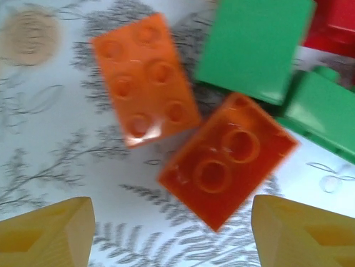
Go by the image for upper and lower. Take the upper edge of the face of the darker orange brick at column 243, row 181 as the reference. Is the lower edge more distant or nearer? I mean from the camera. more distant
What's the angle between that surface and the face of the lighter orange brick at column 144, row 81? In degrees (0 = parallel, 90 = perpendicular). 2 degrees
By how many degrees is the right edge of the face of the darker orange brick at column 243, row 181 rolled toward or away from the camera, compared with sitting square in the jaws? toward the camera by 4 degrees
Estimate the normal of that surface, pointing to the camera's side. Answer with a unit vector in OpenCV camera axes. (-0.04, 0.12, -0.99)
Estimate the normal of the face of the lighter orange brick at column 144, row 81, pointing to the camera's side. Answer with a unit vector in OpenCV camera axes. (-0.03, 0.10, -0.99)
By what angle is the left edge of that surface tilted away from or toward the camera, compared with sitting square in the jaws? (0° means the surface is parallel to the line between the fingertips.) away from the camera by 3 degrees
